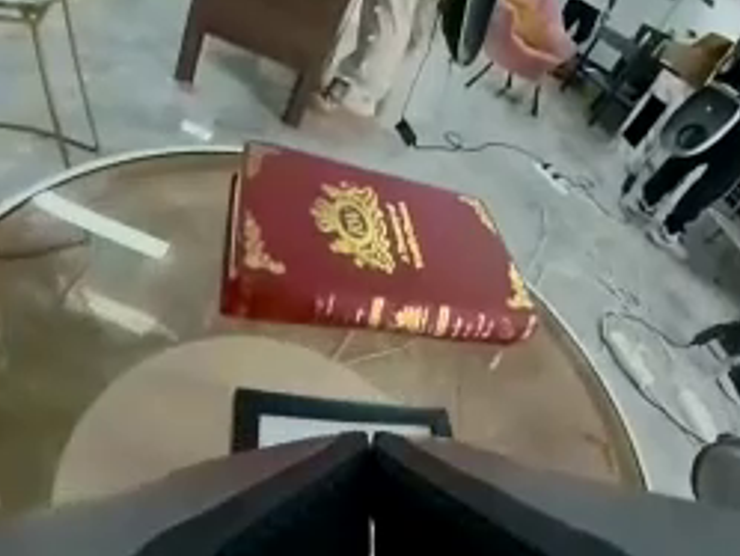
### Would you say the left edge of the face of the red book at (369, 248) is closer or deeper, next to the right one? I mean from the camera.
Closer.

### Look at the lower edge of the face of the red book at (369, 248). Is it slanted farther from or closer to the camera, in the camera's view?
Closer to the camera.

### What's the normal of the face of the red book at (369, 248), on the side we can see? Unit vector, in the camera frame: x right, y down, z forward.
(0.41, -0.60, -0.68)

